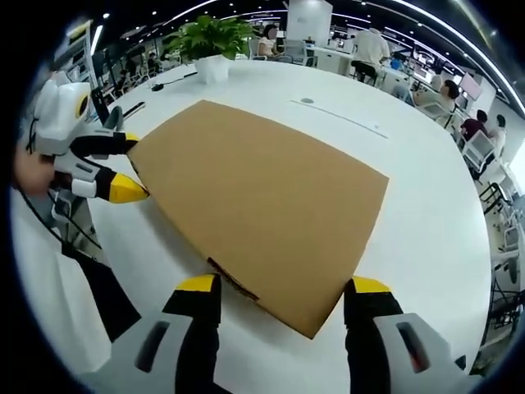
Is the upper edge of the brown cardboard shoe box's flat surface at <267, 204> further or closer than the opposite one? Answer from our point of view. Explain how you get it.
Normal (right, down, forward): (-0.05, -0.56, -0.82)
Result: Further.
